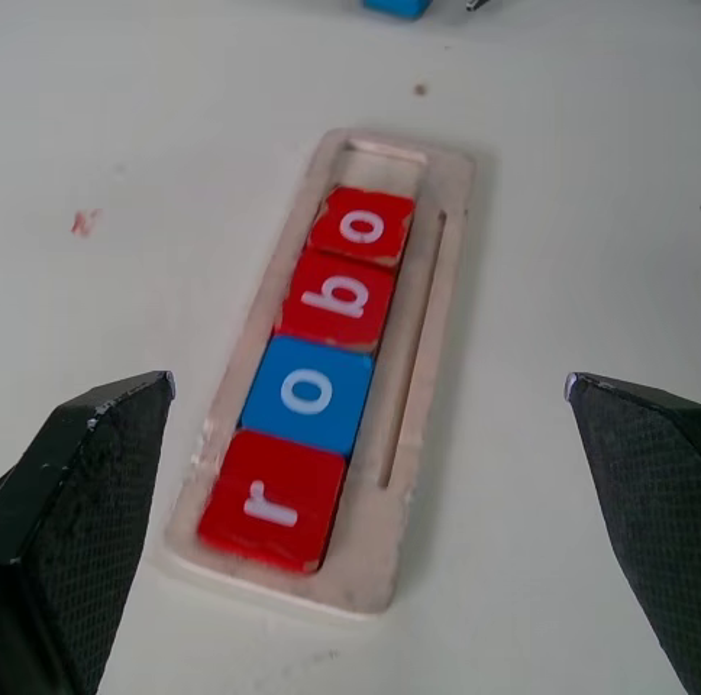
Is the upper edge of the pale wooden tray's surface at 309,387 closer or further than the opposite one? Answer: further
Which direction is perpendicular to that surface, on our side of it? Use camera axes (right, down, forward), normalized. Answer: (0.11, -0.51, -0.86)
